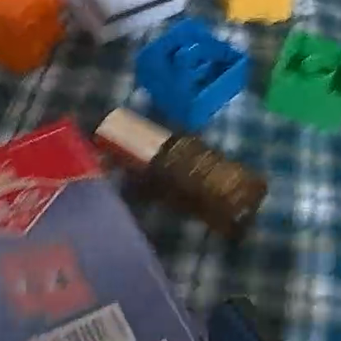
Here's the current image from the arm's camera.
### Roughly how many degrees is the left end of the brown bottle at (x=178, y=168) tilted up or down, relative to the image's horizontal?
Up by 31°

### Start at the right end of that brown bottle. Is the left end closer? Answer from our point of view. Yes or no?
No

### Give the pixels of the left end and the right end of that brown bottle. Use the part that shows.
(x=100, y=122) and (x=254, y=215)

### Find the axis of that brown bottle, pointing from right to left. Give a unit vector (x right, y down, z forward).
[-0.82, -0.49, 0.30]

